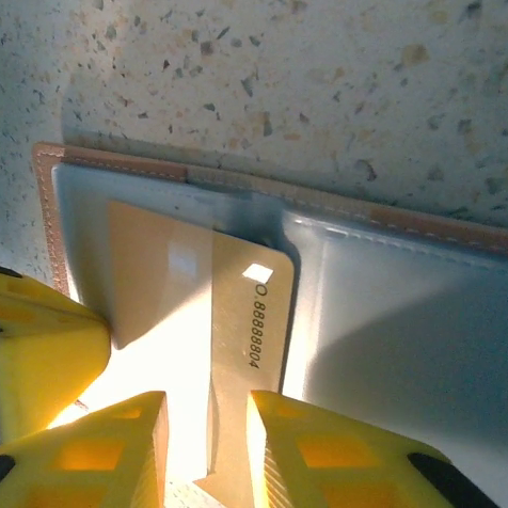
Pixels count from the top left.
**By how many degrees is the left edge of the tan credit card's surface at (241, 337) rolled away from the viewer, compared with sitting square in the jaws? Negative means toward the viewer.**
34

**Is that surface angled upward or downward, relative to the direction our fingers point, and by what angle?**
up by 1°

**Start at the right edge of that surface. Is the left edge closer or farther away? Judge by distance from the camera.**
farther away

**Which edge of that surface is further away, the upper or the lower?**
lower

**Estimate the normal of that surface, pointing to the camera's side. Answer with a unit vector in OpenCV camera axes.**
x=-0.47, y=0.36, z=-0.81

